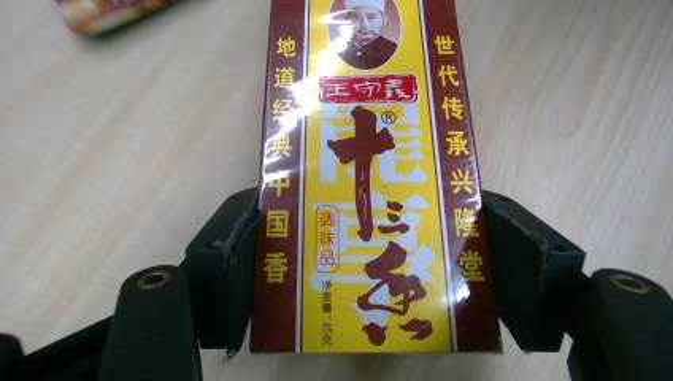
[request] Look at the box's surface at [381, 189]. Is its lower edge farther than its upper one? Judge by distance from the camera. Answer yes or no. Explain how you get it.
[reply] Normal (right, down, forward): (-0.03, -0.31, -0.95)
Result: No
